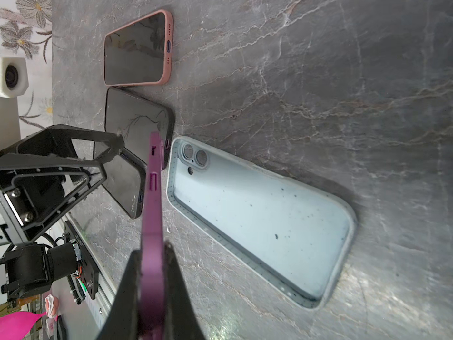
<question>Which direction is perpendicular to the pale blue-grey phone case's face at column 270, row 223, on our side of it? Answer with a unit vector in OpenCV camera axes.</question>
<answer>x=-0.56, y=0.14, z=-0.81</answer>
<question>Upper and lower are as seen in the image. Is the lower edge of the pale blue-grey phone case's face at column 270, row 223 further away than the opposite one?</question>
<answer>yes</answer>
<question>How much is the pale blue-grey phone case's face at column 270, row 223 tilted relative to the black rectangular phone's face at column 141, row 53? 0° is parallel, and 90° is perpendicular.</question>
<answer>2°</answer>
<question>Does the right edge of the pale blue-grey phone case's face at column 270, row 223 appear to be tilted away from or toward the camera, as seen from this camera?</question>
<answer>toward</answer>
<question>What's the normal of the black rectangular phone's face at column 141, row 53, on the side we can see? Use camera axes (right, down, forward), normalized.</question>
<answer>x=-0.55, y=0.17, z=-0.81</answer>
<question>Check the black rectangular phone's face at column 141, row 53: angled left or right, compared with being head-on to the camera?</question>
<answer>left</answer>
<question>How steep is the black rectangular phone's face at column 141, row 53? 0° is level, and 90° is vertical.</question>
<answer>2°</answer>
